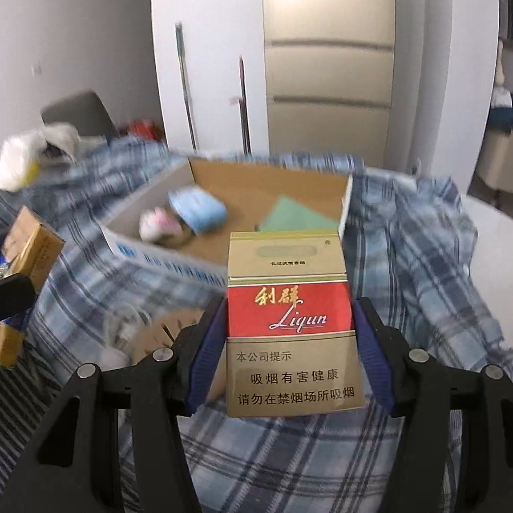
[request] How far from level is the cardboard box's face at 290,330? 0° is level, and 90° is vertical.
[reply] 21°
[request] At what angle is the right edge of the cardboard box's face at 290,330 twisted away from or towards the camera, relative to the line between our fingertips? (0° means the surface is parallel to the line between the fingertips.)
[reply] 0°
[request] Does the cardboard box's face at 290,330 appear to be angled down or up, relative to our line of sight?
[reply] up
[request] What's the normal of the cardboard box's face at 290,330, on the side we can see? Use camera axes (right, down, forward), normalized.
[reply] (-0.09, -0.44, -0.89)
